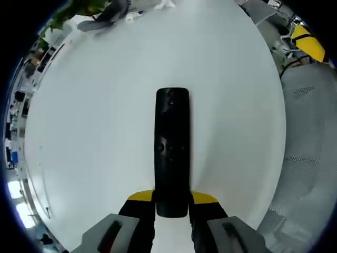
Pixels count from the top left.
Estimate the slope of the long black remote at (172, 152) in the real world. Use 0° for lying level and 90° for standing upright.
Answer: 1°
